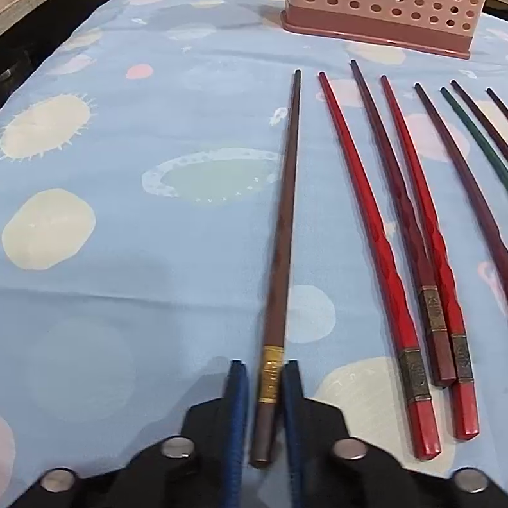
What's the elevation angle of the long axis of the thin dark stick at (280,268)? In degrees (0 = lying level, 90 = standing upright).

0 degrees

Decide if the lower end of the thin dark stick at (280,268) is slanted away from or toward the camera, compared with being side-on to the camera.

toward the camera

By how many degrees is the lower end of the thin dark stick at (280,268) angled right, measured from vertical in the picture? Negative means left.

-5

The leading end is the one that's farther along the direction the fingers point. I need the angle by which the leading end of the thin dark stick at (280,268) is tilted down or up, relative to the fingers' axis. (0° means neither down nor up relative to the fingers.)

up by 40 degrees

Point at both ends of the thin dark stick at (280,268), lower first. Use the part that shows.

(259,467) and (297,69)

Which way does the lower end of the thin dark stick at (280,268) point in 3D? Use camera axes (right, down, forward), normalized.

x=-0.12, y=0.79, z=-0.60

